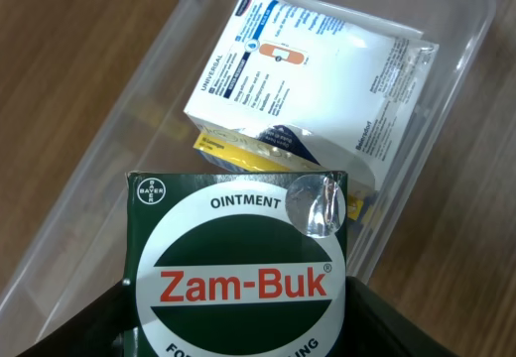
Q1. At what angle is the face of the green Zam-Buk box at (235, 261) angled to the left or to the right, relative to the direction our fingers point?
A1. 6 degrees to the right.

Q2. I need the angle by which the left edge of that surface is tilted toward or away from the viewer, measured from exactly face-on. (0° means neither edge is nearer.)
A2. 4 degrees toward the viewer.

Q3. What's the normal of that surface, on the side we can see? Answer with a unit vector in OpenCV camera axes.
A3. (0.14, -0.14, -0.98)

